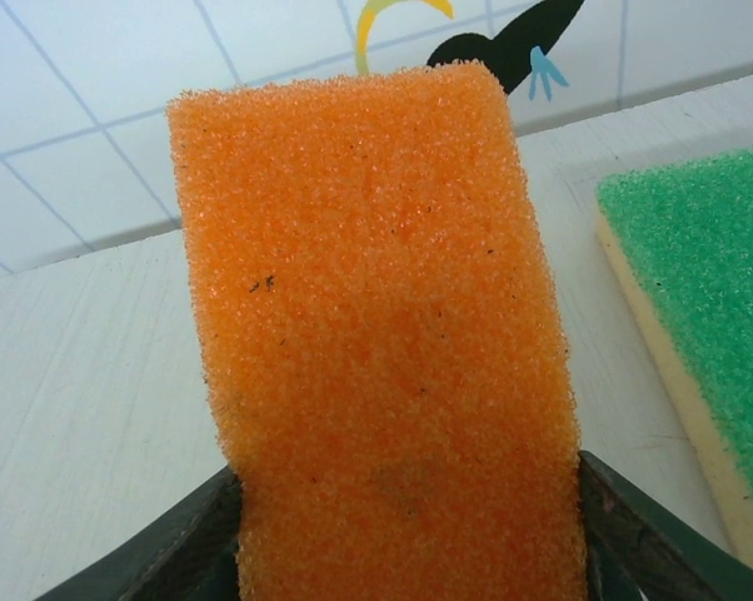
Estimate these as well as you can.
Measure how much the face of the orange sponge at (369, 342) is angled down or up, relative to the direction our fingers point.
up by 37°
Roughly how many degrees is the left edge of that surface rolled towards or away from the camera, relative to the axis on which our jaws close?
0°
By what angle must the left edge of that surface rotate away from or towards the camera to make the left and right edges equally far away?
turn it towards the camera by 5°
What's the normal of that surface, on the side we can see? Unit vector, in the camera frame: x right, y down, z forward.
x=-0.08, y=-0.19, z=-0.98
